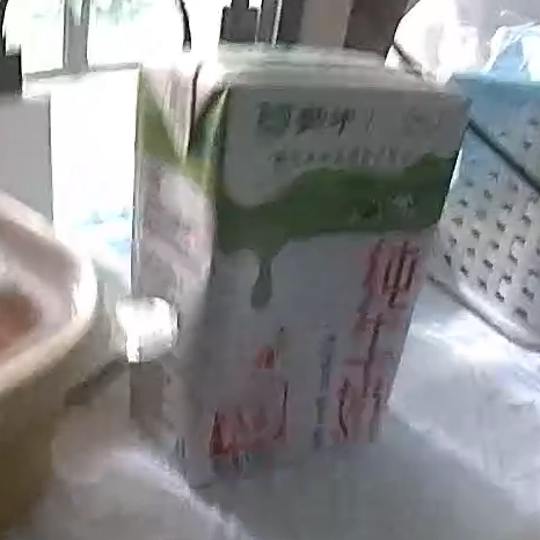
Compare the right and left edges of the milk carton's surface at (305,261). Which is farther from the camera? right
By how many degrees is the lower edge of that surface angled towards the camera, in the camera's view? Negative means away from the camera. -26
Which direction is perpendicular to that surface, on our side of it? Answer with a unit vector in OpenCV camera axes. (0.48, 0.38, -0.79)
